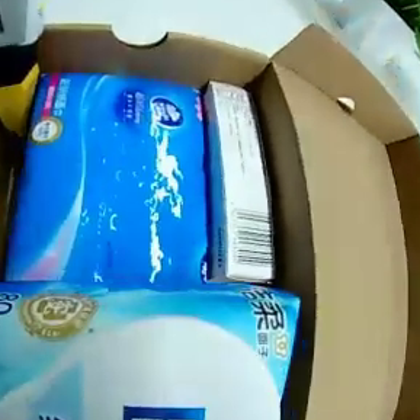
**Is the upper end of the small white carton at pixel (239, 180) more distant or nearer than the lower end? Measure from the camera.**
More distant.

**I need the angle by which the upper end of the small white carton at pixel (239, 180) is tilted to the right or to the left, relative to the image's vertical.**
6 degrees left.

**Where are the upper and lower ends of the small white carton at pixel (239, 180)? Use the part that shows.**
(223, 80) and (243, 282)

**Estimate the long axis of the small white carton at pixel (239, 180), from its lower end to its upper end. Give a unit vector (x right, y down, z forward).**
[-0.02, -0.94, 0.34]

